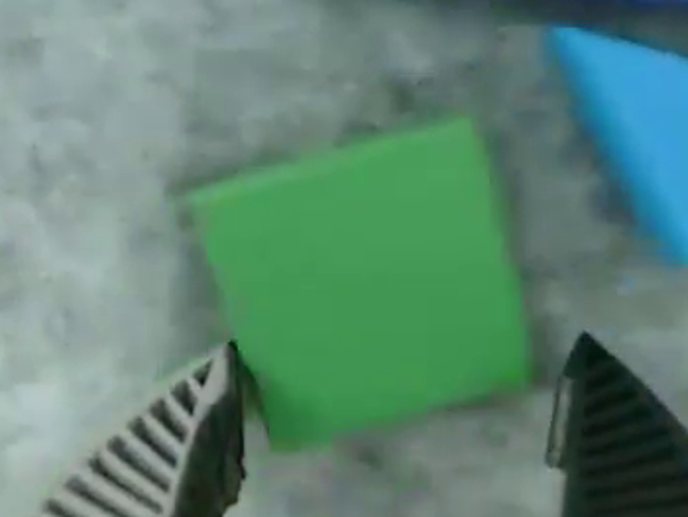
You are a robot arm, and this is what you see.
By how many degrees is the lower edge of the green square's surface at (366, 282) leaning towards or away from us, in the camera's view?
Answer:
16 degrees away.
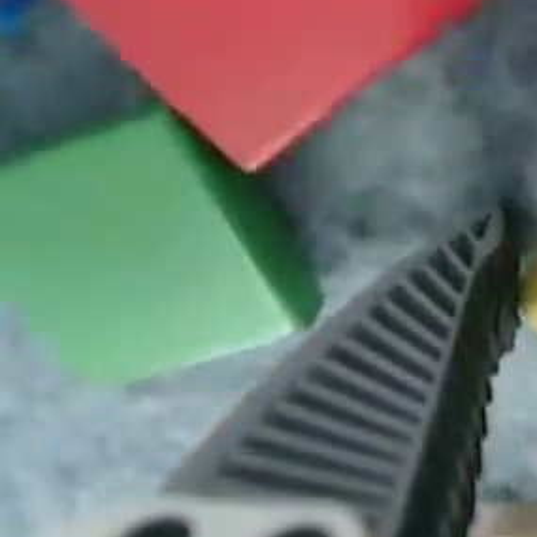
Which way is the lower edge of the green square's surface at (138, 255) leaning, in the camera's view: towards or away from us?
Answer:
Away.
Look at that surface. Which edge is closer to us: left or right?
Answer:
Right.
